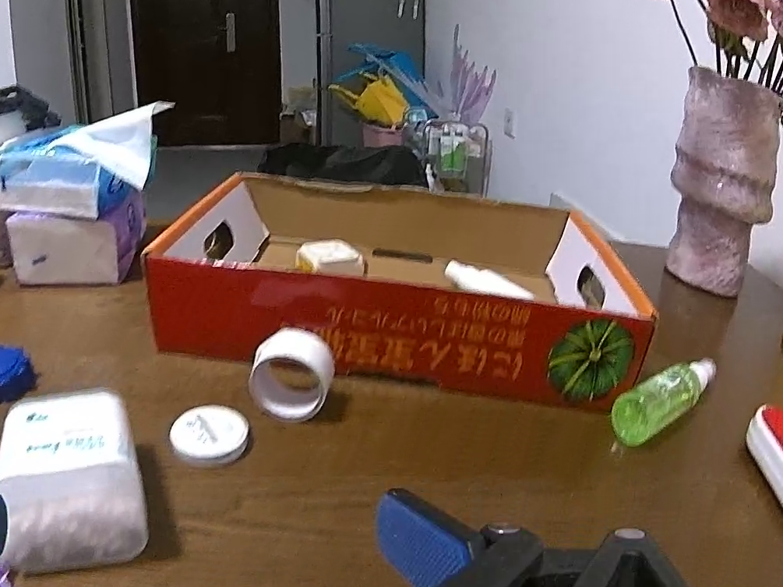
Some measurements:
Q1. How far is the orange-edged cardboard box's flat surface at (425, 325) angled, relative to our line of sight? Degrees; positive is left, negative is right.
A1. 0

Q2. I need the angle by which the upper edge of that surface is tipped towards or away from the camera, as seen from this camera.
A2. 30° towards

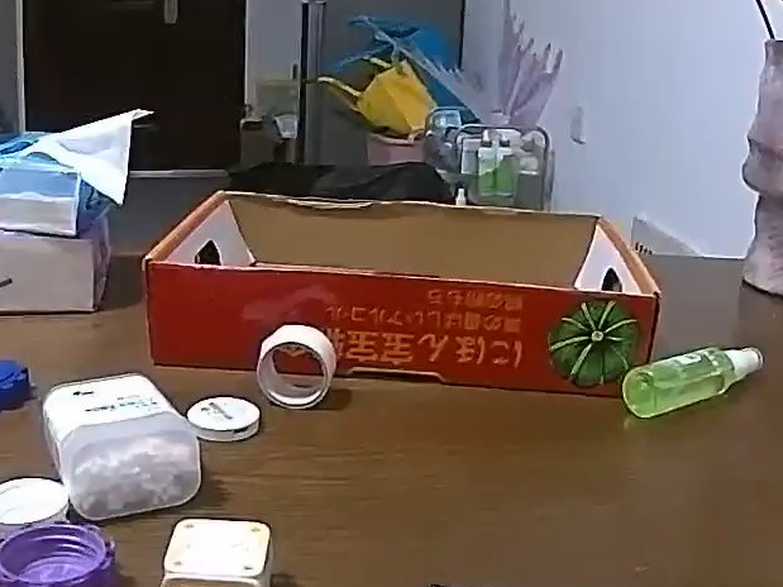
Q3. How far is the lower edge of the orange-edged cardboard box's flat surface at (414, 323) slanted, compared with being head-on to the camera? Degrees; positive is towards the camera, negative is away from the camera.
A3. -22

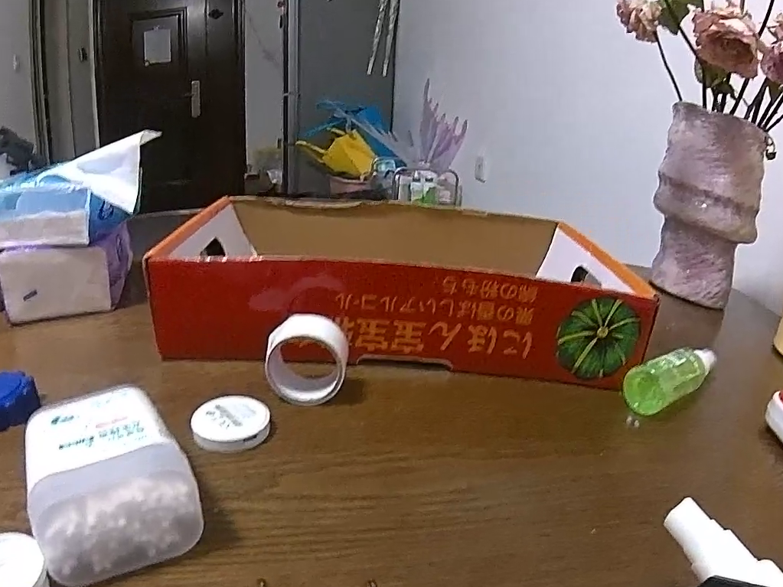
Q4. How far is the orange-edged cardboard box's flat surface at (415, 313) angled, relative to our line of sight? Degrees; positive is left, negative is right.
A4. -4

